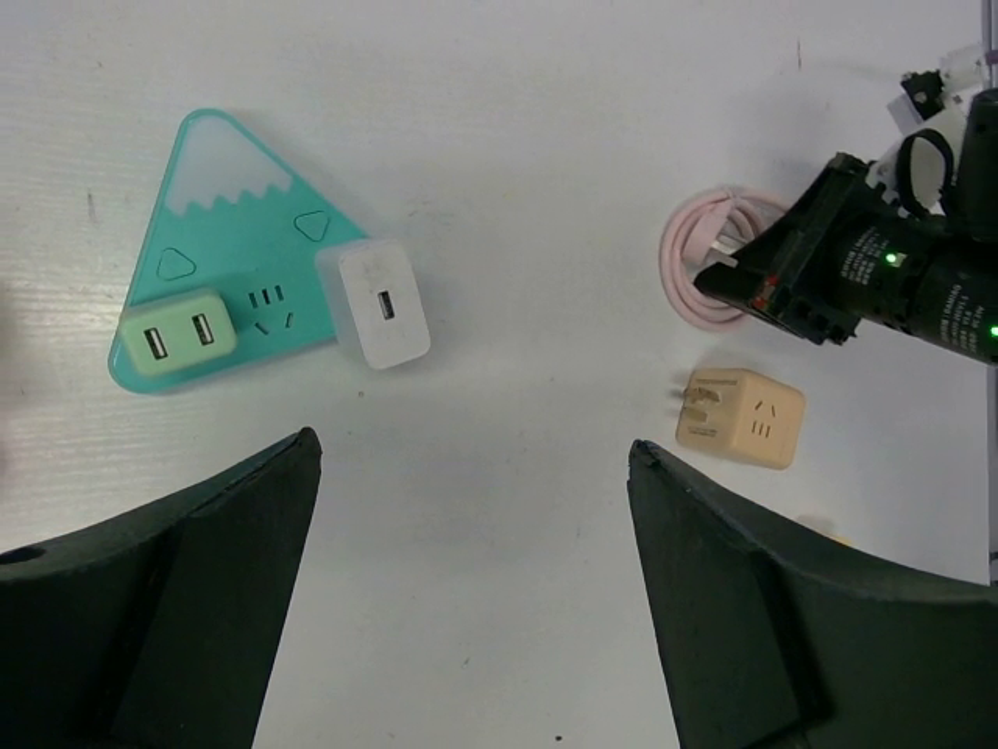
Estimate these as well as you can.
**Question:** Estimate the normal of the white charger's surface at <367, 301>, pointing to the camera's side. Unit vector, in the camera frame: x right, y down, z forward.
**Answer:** [0.47, 0.17, -0.87]

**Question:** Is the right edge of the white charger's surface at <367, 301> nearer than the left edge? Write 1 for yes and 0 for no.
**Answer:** 0

